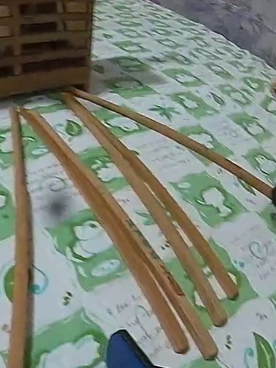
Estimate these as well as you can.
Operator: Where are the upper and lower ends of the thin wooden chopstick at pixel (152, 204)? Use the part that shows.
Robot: (64, 93) and (222, 325)
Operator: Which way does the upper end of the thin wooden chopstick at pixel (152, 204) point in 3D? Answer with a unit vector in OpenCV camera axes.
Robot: (-0.48, -0.65, 0.59)
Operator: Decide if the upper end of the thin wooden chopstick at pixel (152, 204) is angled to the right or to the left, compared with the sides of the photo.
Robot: To the left.
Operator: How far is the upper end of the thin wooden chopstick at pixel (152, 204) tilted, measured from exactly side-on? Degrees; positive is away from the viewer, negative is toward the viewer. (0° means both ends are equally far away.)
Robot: 39
